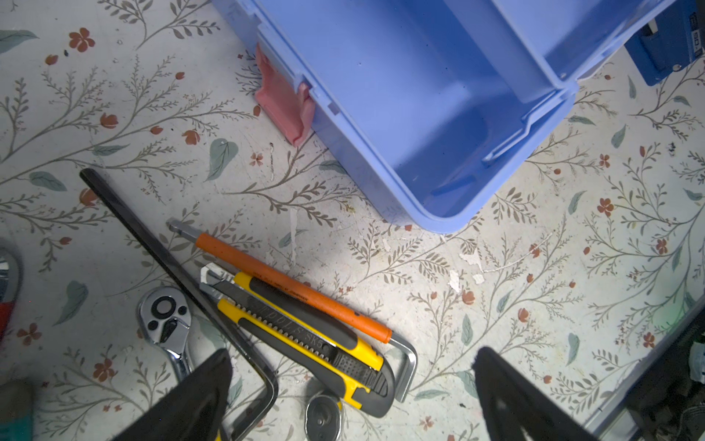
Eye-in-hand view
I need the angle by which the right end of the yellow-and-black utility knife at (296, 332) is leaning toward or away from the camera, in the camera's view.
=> 3° away from the camera
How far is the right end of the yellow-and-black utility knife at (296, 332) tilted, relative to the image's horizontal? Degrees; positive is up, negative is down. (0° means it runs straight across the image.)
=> -34
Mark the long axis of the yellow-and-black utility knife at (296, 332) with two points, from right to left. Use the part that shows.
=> (394, 397) and (201, 269)
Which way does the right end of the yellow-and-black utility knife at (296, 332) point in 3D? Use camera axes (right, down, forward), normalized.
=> (0.84, 0.53, 0.02)
